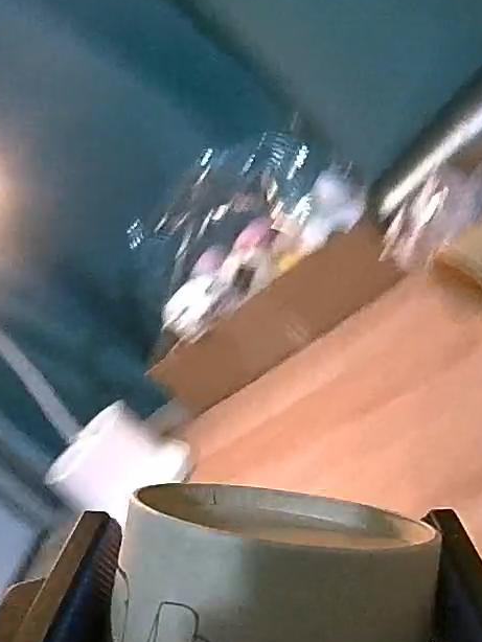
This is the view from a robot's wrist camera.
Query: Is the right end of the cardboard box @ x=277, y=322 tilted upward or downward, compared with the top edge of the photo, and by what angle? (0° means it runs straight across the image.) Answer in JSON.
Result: {"direction": "up", "degrees": 34}
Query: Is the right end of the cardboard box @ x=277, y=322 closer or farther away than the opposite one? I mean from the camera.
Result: Closer.
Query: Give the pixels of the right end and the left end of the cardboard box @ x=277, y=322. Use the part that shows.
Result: x=389, y=247 and x=164, y=398
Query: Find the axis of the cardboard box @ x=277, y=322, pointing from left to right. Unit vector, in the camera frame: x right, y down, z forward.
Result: (0.75, -0.52, -0.41)
